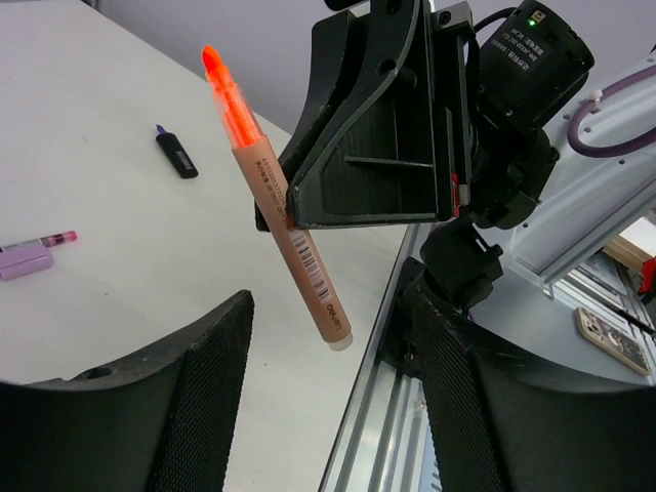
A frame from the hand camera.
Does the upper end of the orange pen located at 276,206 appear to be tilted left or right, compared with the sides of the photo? Left.
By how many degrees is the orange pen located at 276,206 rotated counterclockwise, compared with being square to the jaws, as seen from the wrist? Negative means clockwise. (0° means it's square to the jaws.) 21
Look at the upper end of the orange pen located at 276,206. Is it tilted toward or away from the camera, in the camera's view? Toward the camera.
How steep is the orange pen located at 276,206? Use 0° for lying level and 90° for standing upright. 42 degrees.
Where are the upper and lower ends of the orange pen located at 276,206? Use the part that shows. 204,47 and 341,349
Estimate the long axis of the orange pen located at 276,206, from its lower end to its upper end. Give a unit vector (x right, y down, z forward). (-0.35, -0.84, -0.42)
